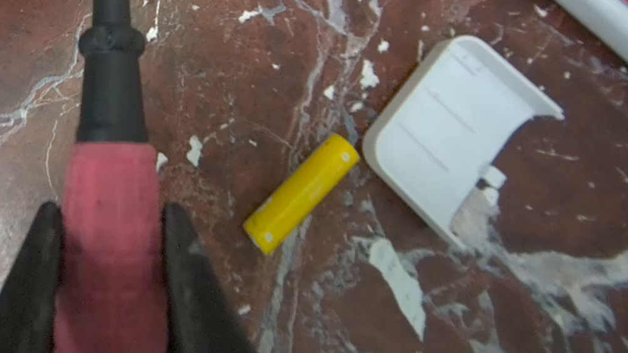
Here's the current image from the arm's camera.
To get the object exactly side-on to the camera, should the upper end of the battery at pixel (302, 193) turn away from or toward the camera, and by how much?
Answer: turn it 9 degrees toward the camera
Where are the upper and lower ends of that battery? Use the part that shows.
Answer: (349, 143) and (254, 243)
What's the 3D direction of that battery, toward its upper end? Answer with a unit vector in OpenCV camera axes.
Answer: x=0.69, y=-0.70, z=0.20
